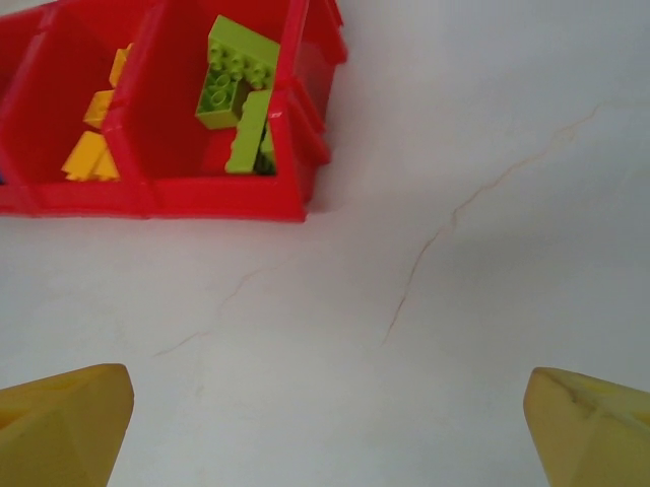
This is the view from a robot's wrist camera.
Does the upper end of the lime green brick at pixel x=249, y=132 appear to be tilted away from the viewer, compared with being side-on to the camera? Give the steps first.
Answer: Ends: upper x=261, y=86; lower x=238, y=176
Axis, lower to upper (right, down, forward): (0.16, -0.94, 0.30)
Result: yes
